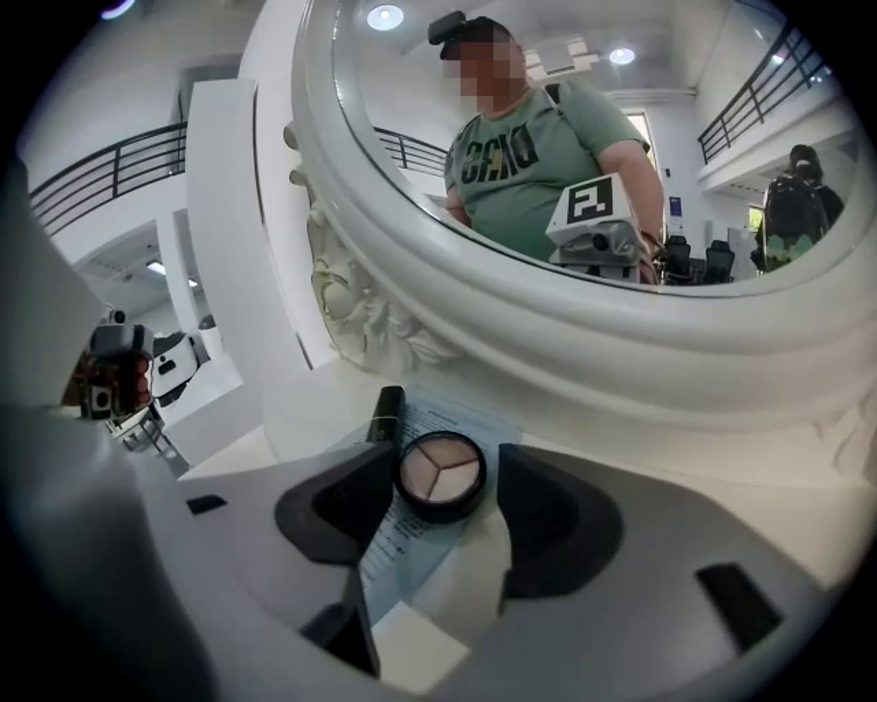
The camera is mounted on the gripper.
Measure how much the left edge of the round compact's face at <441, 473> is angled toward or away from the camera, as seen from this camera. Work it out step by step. Normal (right, down, forward): (-0.12, -0.76, -0.64)
Result: 6° away.
